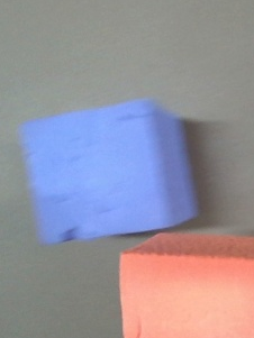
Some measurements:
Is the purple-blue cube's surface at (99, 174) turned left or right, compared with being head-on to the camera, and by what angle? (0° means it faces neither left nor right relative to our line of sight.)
24 degrees left
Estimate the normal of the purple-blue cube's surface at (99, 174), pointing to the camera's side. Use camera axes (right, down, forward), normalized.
(-0.35, 0.01, -0.94)
